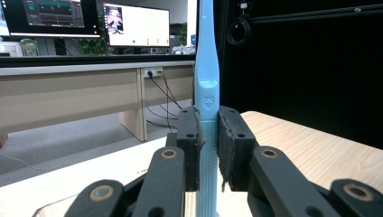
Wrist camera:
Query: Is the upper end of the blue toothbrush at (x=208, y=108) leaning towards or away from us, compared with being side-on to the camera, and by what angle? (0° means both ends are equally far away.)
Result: towards by 10°
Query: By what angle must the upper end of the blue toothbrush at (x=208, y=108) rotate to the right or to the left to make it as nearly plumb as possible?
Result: turn it right by 5°
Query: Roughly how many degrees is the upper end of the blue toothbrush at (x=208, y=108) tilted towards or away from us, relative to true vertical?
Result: away by 10°
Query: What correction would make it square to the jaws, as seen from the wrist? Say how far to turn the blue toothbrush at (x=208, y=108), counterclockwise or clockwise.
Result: turn it CW by 2°
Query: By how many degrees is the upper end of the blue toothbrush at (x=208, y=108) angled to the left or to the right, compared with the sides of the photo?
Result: left by 1°
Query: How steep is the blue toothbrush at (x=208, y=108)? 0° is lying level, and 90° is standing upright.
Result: 79°
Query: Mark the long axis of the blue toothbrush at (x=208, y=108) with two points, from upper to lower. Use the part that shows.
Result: (x=205, y=0) and (x=210, y=216)
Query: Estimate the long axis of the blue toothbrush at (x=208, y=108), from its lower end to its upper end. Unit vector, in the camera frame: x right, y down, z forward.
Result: [-0.03, -0.99, -0.13]
